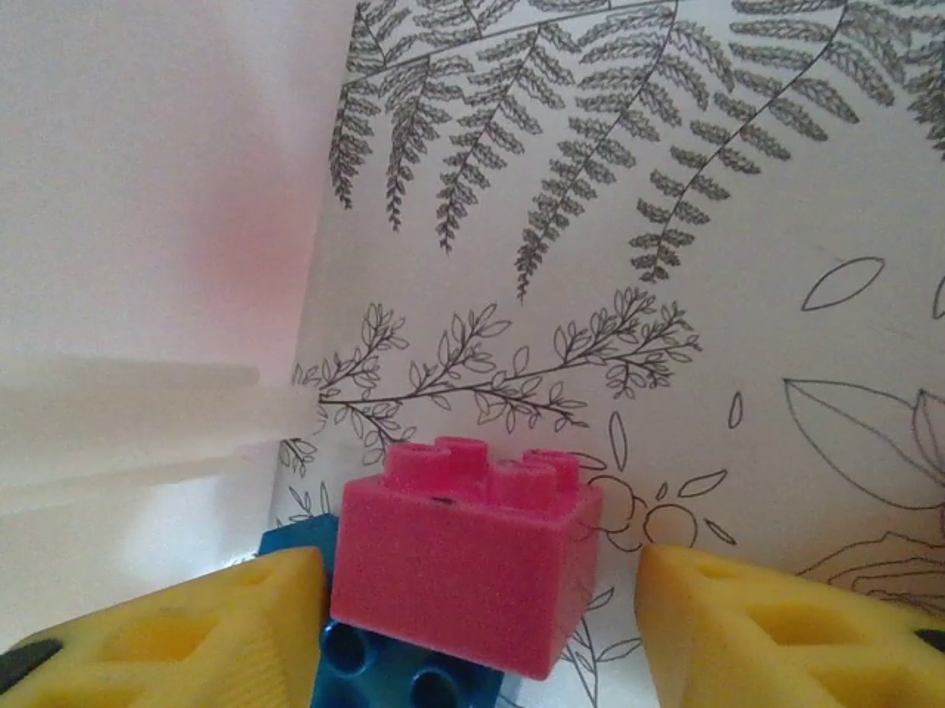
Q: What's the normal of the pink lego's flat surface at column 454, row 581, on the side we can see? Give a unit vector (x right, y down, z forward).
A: [-0.32, -0.03, -0.95]
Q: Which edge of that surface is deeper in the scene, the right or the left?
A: the left edge
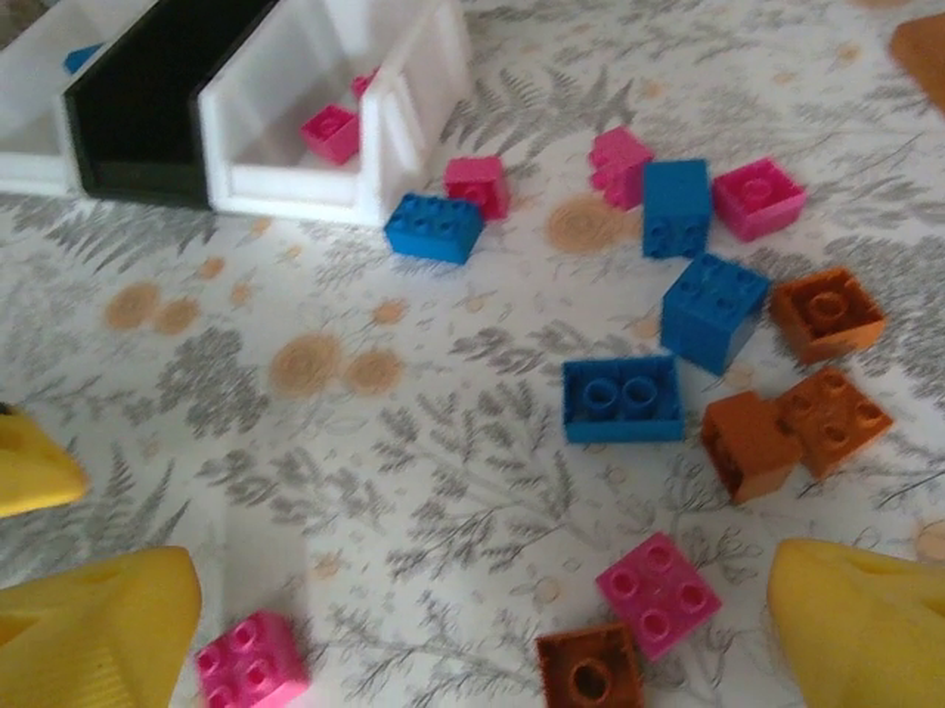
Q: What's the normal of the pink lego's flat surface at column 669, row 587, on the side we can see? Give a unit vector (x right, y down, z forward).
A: [-0.24, -0.54, -0.80]
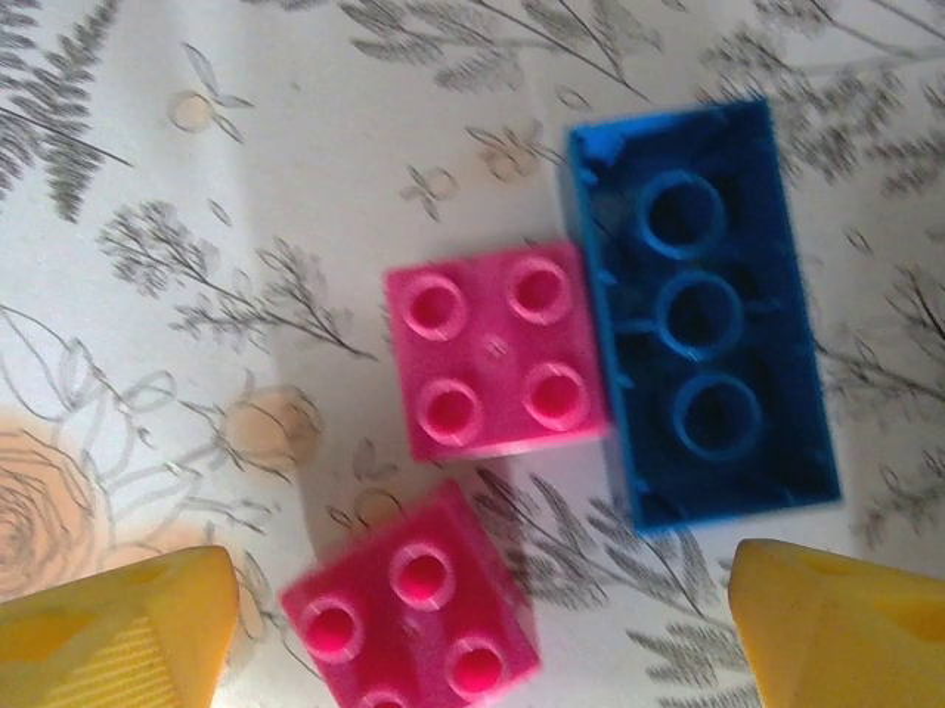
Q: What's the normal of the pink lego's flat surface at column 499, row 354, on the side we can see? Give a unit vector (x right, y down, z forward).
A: [-0.02, -0.04, -1.00]
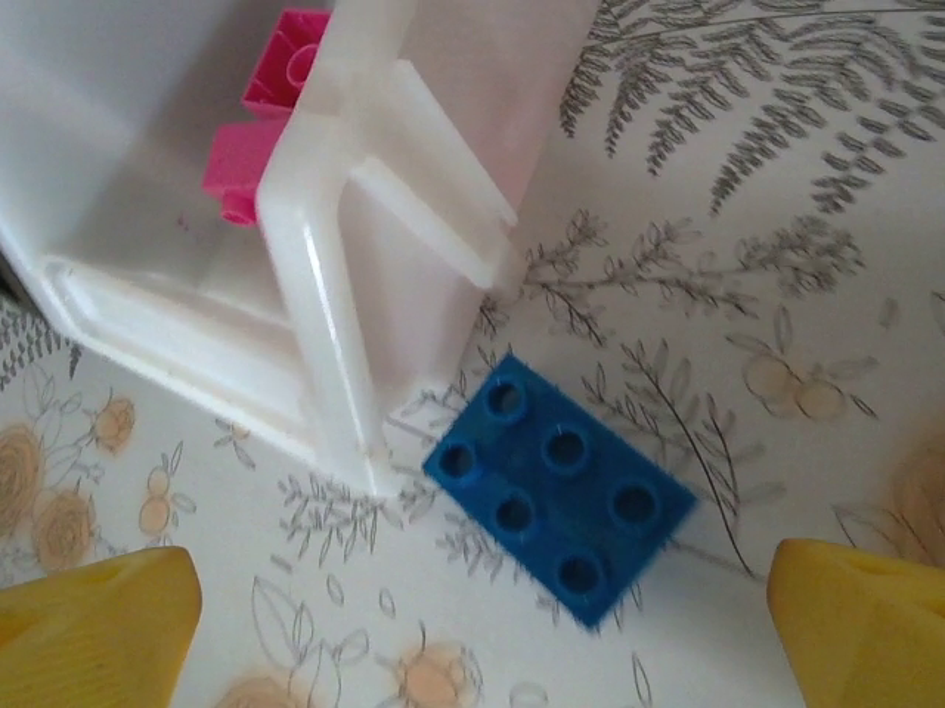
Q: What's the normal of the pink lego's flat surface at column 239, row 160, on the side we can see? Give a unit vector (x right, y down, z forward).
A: [-0.38, -0.24, -0.89]
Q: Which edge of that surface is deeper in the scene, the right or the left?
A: the left edge
